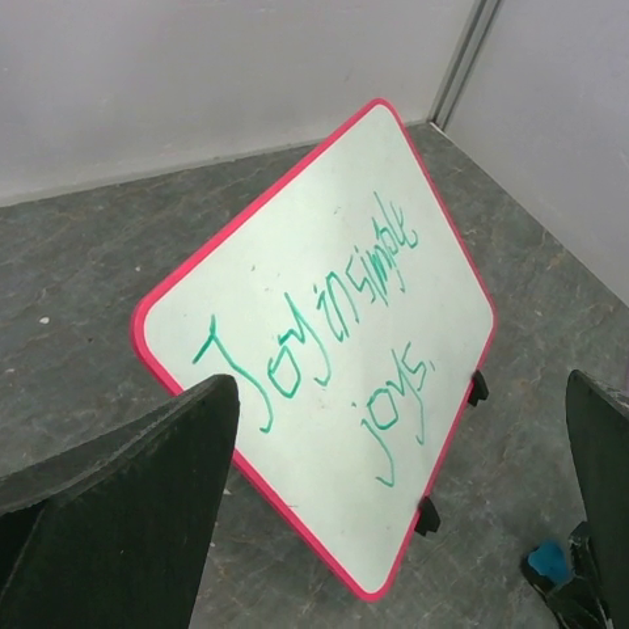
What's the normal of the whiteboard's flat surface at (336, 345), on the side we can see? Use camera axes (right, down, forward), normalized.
(0.70, -0.16, -0.69)
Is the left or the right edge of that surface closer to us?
The left edge
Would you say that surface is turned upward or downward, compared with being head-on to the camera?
Upward
